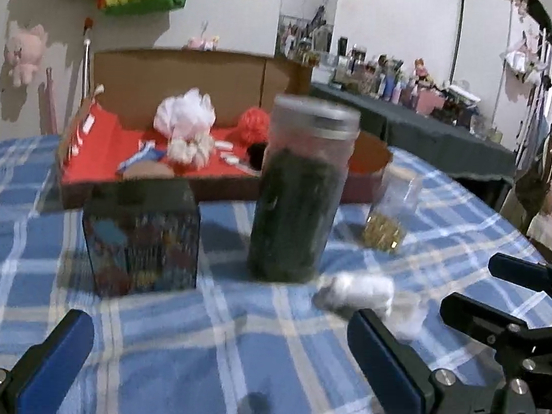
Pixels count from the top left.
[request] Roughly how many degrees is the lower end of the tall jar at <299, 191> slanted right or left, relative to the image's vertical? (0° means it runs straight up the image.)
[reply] Left by 12 deg.
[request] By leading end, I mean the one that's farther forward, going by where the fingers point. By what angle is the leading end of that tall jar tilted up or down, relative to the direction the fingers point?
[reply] Down by 74 deg.
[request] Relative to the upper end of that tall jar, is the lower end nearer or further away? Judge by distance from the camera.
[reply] Further away.
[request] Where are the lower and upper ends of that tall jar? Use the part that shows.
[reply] <278, 283> and <316, 99>
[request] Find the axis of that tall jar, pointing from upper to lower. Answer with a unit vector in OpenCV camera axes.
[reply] x=-0.16, y=0.88, z=0.45
